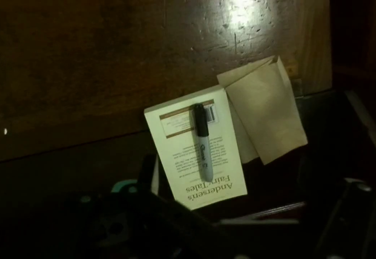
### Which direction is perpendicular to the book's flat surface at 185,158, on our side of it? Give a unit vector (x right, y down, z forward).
x=0.10, y=0.41, z=-0.91

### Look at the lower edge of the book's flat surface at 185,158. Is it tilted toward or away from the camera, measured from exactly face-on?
away from the camera

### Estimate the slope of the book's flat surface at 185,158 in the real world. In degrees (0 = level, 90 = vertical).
6°

